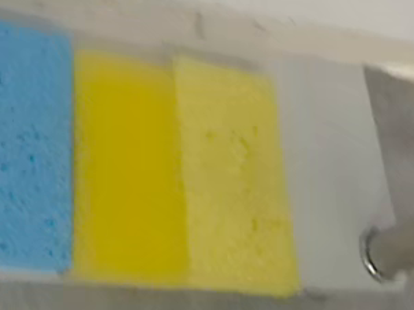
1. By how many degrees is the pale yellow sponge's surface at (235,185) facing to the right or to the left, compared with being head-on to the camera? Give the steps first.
Normal (right, down, forward): [0.56, -0.30, -0.77]
Result: Right by 37 degrees.
